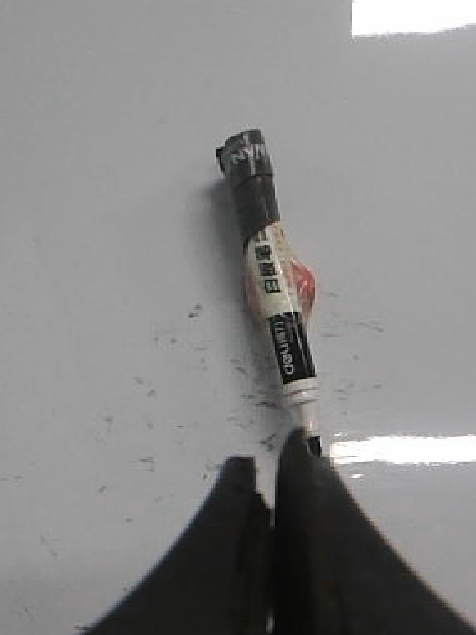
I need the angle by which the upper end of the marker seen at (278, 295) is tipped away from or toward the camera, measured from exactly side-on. 12 degrees away from the camera
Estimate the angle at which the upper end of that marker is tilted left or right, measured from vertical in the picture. 14 degrees left
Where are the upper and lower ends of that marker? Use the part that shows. (237, 133) and (318, 455)
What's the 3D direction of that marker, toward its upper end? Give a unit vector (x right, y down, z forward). (-0.23, -0.96, 0.19)
